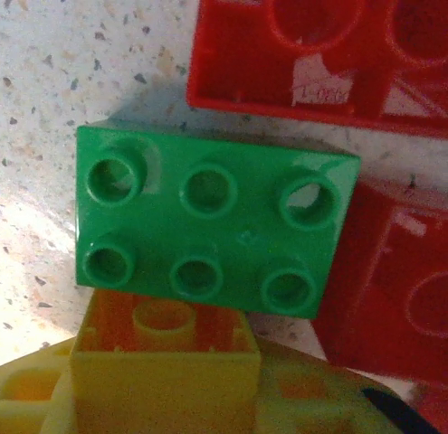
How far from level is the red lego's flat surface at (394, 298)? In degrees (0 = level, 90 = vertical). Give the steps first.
Normal (right, down, forward): x=0.08, y=0.31, z=-0.95
Up: x=0.04, y=0.32, z=-0.95
Result: 2 deg

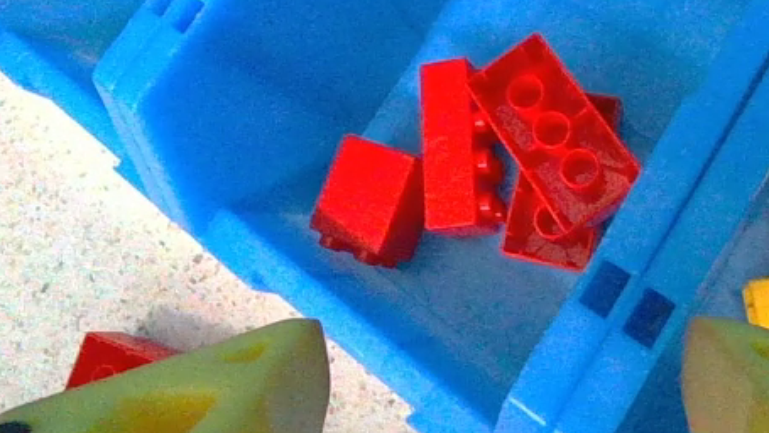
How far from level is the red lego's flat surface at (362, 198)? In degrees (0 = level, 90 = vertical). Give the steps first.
Normal (right, down, forward): x=-0.39, y=-0.13, z=-0.91
Up: x=-0.42, y=-0.14, z=-0.90
Result: 2 deg

